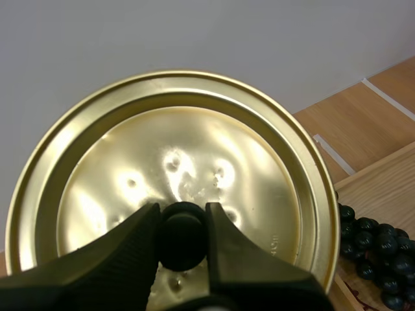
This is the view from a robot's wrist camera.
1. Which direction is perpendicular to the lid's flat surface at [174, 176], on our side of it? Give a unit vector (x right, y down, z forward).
(0.05, -0.15, -0.99)
